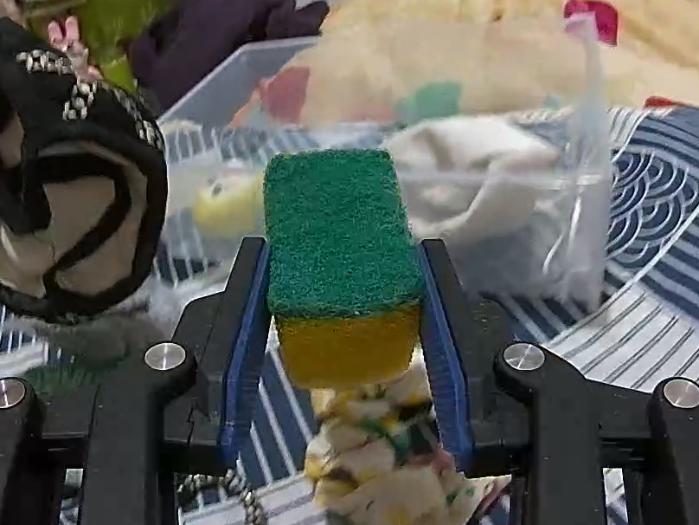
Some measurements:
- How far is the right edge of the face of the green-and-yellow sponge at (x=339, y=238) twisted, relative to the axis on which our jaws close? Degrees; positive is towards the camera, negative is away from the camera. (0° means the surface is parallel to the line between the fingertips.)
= 3
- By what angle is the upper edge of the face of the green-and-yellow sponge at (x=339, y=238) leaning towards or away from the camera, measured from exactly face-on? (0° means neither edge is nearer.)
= Away by 43°.
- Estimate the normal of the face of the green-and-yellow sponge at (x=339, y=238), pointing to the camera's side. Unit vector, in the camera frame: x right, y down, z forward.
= x=-0.04, y=-0.65, z=-0.76
